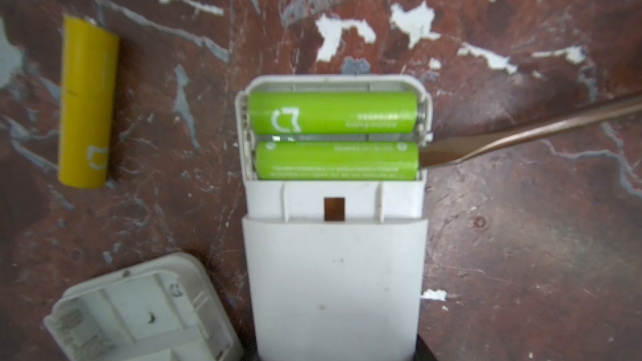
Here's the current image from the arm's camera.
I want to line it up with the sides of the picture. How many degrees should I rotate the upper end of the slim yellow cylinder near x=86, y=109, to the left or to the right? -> Turn it left by 3 deg.
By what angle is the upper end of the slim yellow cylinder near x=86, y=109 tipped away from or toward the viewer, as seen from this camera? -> Toward by 11 deg.
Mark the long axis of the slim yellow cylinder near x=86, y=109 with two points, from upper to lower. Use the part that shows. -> x=90, y=23 and x=83, y=187
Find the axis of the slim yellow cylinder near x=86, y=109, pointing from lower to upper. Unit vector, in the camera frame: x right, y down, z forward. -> [0.32, -0.93, -0.18]
